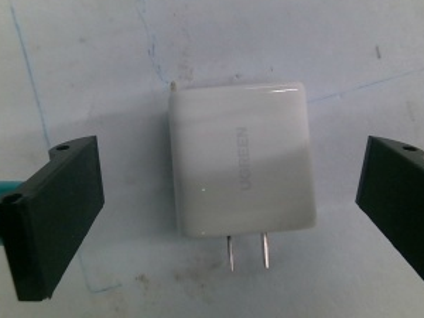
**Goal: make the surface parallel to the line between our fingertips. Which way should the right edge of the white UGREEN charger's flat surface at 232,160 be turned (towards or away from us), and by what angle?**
Turn it 2 degrees away from us.

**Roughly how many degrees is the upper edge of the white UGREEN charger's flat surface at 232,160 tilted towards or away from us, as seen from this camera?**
0 degrees.

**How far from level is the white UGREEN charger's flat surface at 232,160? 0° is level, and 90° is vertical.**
1 degree.

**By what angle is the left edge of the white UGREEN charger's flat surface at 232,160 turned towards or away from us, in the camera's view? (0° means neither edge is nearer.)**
4 degrees towards.

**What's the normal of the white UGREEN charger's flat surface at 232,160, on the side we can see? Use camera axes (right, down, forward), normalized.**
x=0.00, y=0.00, z=-1.00

